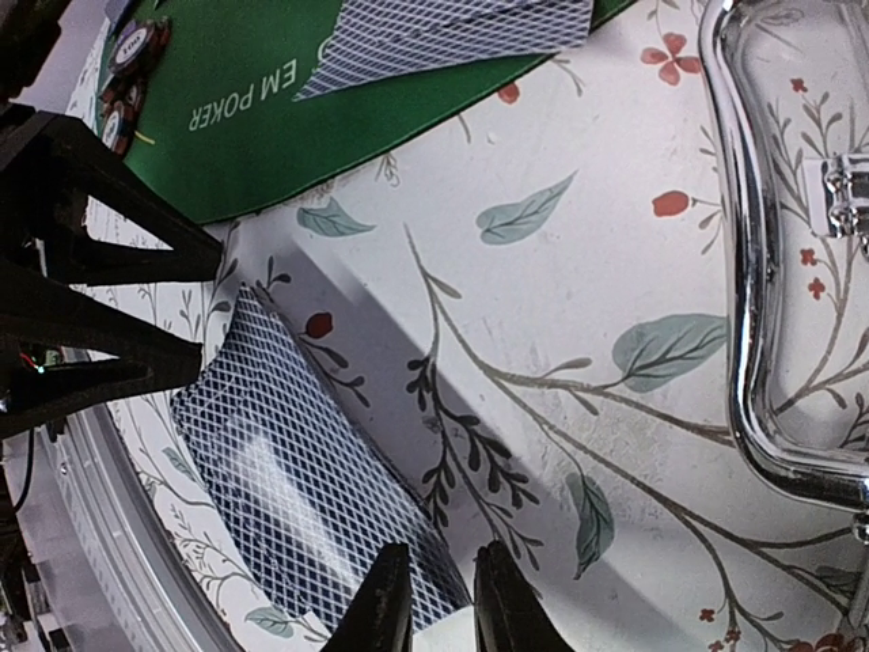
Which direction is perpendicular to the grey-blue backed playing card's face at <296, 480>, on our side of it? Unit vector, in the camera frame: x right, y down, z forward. x=-0.33, y=-0.20, z=-0.92
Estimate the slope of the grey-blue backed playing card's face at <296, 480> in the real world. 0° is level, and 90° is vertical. 15 degrees
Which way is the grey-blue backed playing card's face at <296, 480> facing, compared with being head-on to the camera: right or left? Left
